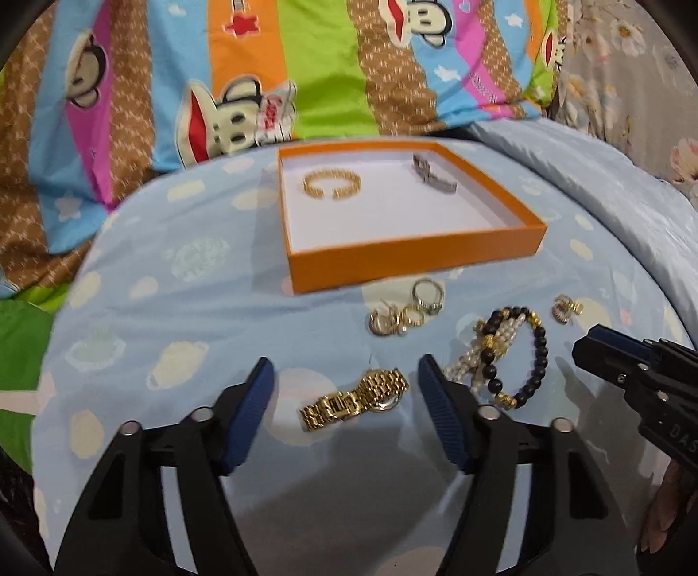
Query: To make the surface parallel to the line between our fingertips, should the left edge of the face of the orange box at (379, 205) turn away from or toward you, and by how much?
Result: Turn it toward me by 1°
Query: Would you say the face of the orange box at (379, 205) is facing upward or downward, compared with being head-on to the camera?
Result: Up
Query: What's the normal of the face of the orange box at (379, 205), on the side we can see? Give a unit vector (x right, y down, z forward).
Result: [0.02, -0.66, -0.75]
